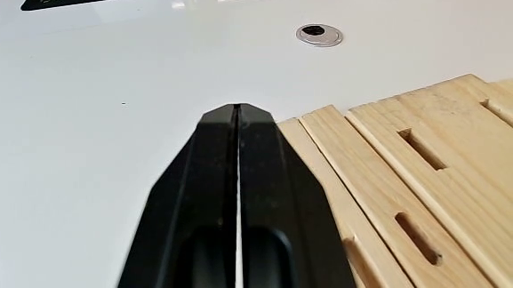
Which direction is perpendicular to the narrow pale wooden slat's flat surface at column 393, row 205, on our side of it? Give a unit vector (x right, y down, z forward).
[0.06, -0.64, -0.77]
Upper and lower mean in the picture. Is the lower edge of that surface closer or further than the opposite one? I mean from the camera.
closer
